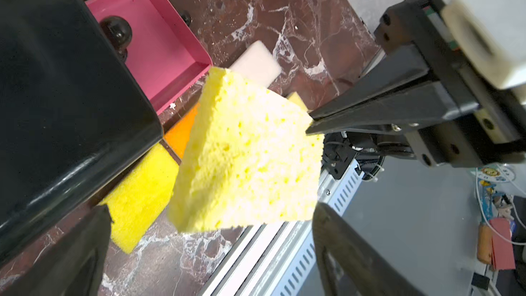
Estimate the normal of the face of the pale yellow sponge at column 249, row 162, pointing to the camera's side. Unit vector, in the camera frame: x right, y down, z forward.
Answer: (0.73, 0.29, -0.62)
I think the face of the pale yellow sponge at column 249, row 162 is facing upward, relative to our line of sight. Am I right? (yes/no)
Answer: No
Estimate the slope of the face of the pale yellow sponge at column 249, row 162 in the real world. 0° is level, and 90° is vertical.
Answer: 23 deg
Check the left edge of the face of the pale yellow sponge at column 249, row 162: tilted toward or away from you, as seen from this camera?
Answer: Toward me
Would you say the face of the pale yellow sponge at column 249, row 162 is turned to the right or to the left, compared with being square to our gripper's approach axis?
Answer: To the right
